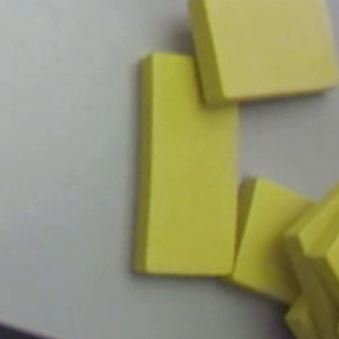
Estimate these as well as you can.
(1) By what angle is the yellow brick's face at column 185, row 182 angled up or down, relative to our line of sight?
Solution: 5 deg up
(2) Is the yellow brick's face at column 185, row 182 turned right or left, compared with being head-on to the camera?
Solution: Right
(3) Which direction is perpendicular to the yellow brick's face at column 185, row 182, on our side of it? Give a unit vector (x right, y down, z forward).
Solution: [0.48, -0.10, -0.87]
